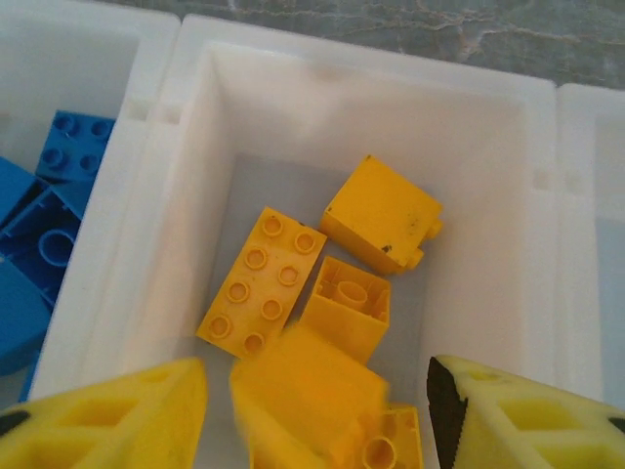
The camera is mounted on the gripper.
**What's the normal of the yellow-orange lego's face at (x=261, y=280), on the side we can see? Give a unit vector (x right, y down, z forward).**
x=0.00, y=-0.31, z=-0.95

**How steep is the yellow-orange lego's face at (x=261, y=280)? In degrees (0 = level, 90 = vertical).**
5°

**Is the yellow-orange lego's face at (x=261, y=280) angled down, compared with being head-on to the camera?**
Nope

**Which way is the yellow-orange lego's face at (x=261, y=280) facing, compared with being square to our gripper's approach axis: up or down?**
Up

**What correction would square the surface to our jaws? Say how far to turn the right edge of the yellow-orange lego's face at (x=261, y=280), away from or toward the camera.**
Turn it 1° toward the camera

